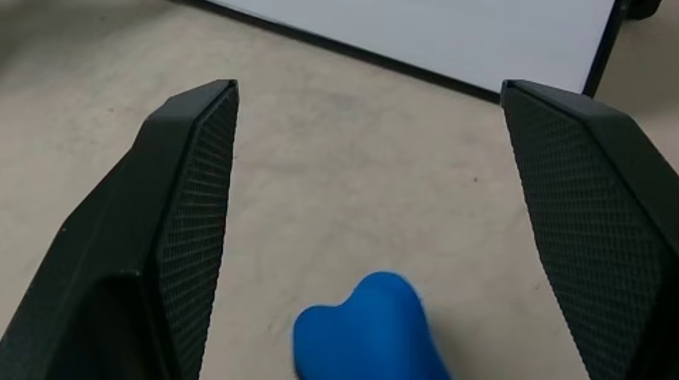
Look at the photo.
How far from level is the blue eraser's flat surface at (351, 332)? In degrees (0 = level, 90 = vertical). 25 deg
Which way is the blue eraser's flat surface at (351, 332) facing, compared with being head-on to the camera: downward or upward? up
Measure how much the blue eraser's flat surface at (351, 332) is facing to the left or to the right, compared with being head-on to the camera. left by 26 deg
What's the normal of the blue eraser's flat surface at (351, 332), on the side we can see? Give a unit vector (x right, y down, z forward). x=-0.42, y=-0.51, z=-0.75
